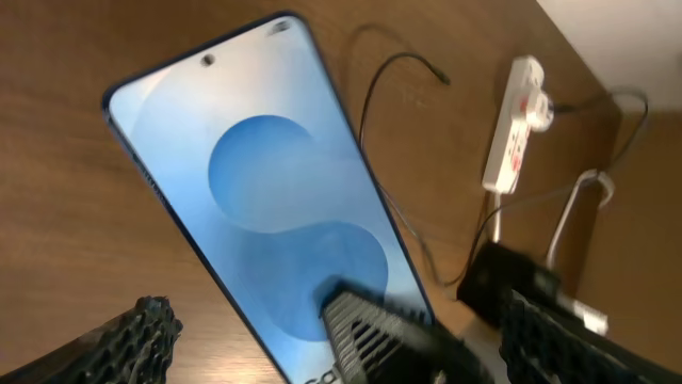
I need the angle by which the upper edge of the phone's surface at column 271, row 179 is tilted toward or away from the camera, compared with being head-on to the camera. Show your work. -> Normal (right, down, forward): (0.29, 0.22, -0.93)
Result: toward by 11°
